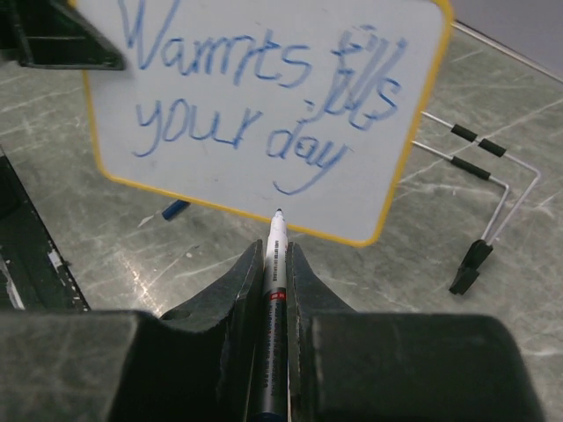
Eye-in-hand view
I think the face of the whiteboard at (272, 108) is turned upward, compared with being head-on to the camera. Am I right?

no

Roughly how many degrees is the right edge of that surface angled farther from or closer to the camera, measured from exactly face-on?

15 degrees closer

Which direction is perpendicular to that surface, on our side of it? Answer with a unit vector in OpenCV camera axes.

(-0.23, 0.46, -0.86)

